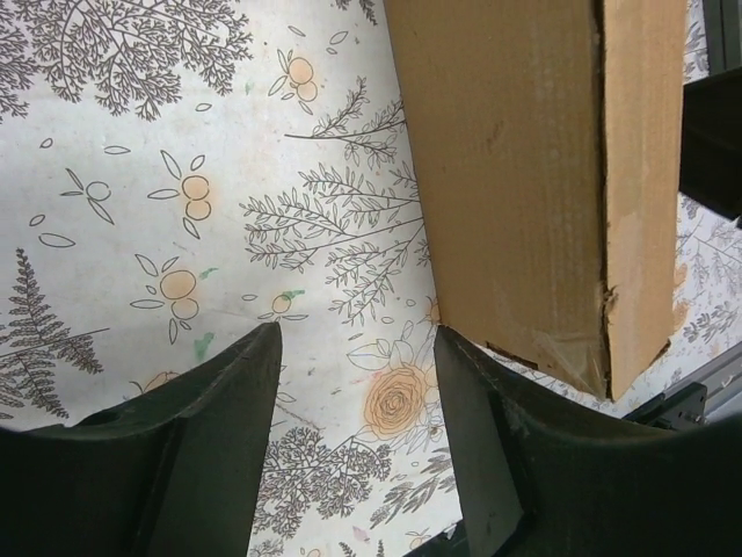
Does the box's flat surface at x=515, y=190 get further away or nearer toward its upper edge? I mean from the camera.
Nearer
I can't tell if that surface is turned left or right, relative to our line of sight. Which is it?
Left
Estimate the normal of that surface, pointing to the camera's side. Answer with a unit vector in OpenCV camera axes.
x=-0.83, y=0.38, z=-0.42
